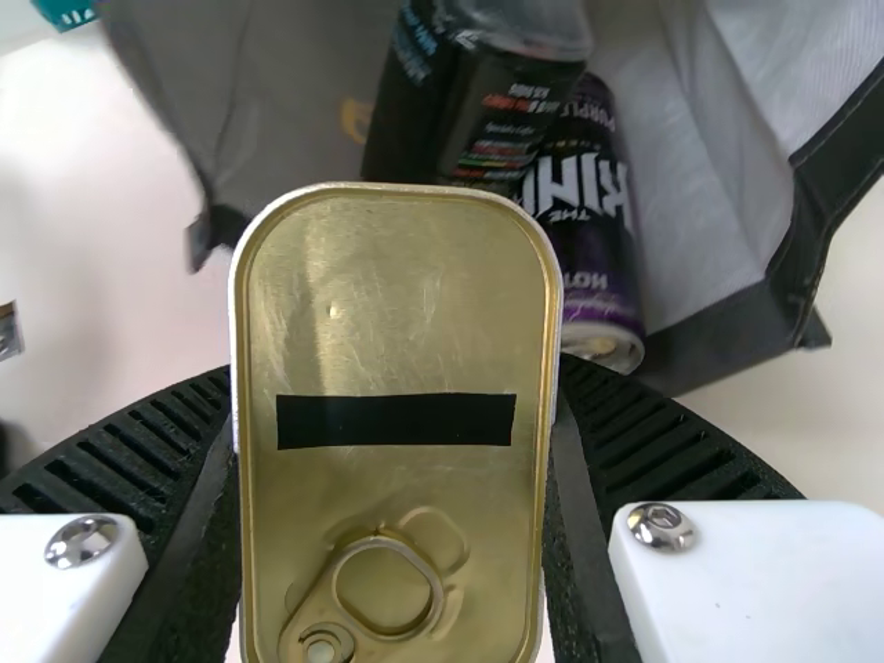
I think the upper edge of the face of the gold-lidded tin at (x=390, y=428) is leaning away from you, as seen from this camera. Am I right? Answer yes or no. no
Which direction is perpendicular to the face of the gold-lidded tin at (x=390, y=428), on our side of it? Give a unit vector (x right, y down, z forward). (0.11, 0.08, -0.99)
